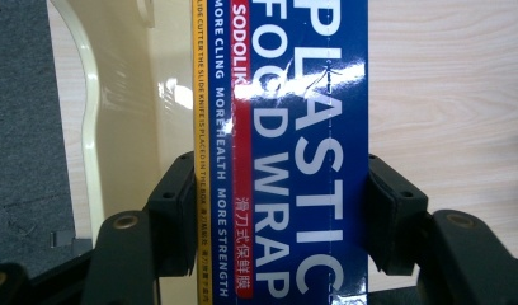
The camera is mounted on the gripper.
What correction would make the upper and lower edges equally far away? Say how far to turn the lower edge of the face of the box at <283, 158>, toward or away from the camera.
Turn it 2 deg toward the camera
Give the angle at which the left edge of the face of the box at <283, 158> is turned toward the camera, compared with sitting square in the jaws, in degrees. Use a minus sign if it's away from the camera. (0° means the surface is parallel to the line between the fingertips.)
2
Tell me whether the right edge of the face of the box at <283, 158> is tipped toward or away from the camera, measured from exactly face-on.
Away
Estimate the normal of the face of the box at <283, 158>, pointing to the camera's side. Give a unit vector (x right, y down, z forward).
[0.07, 0.02, -1.00]
